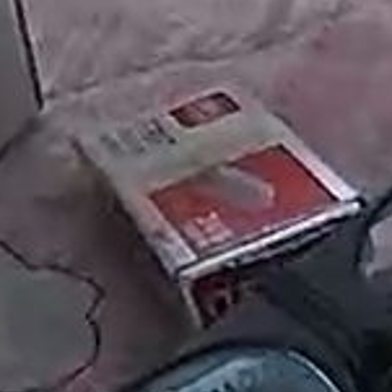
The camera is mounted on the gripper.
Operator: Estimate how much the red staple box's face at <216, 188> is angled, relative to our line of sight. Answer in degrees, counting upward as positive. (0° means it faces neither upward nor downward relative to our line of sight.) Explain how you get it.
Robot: Normal (right, down, forward): [-0.24, -0.85, -0.47]
Result: 61
